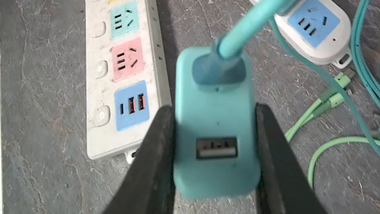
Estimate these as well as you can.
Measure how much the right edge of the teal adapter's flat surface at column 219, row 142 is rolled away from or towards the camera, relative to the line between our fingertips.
away by 1°
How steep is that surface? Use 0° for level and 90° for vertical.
19°
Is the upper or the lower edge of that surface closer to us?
upper
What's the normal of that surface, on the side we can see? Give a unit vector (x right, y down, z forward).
x=-0.06, y=0.08, z=-1.00
